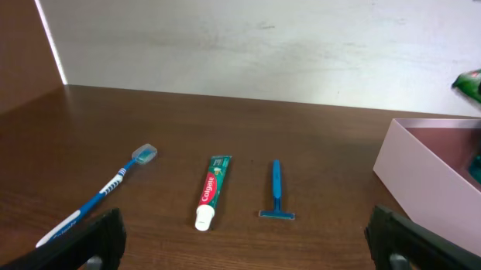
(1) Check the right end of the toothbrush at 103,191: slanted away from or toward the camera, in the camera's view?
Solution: Away.
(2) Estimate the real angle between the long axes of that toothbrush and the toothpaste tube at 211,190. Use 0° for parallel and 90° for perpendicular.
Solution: 11 degrees.
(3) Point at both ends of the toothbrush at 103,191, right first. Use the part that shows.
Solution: 152,145 and 40,250
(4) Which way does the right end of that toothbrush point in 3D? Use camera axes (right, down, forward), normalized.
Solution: x=0.28, y=-0.49, z=0.82
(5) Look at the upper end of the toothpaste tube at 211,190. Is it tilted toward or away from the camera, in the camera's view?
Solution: Away.
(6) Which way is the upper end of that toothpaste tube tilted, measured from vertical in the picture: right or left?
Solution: Right.
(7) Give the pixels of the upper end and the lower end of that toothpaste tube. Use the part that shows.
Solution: 221,153 and 200,230
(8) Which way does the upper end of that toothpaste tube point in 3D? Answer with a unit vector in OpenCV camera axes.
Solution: x=0.09, y=-0.48, z=0.87
